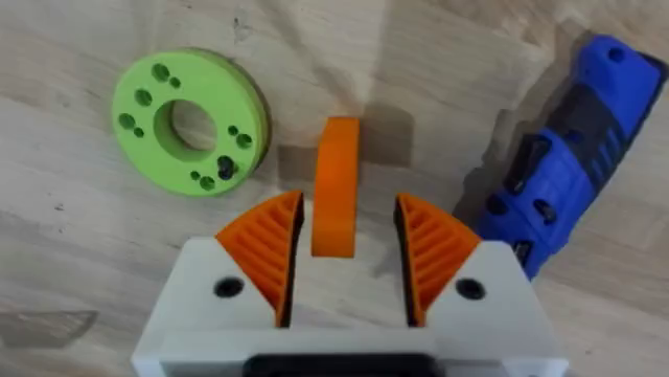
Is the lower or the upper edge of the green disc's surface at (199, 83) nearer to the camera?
the upper edge
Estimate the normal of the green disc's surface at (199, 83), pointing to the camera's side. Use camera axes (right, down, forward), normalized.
(-0.05, 0.45, -0.89)
